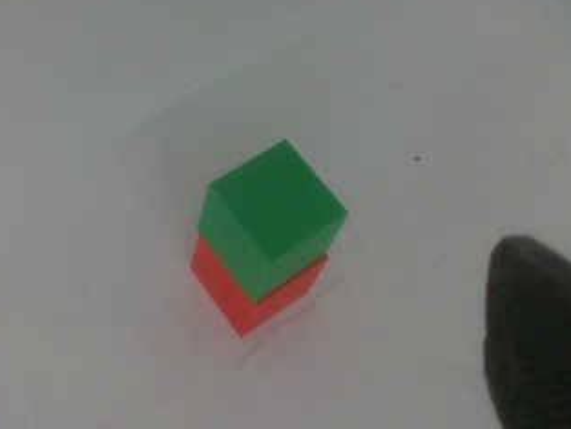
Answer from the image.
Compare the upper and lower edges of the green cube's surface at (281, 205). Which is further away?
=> upper
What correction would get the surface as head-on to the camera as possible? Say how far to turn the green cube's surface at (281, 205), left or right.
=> turn it 10 degrees left
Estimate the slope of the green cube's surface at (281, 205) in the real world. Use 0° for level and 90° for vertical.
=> 7 degrees
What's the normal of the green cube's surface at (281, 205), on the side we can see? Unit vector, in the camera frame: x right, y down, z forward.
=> (0.16, -0.41, -0.90)
